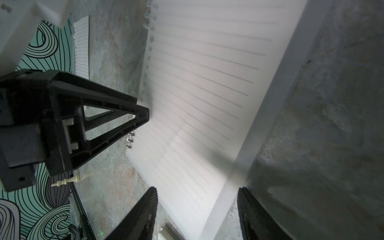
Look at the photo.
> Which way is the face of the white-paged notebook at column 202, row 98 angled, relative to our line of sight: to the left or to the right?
left
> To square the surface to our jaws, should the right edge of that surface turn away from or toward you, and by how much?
turn it 38° away from me
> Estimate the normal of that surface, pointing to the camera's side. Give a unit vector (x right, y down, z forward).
[-0.63, 0.07, -0.77]
